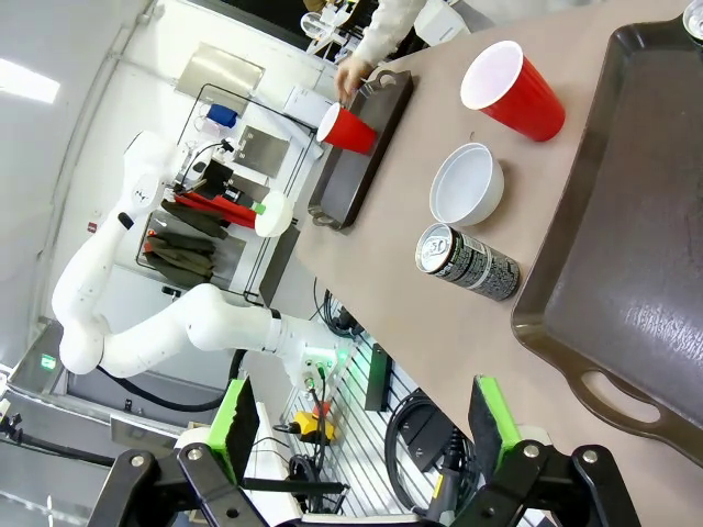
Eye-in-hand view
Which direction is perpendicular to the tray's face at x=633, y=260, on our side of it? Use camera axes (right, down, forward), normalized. (-0.85, -0.30, -0.44)
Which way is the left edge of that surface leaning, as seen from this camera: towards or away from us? away from us
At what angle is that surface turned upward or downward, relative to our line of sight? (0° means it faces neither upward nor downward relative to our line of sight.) 20 degrees upward
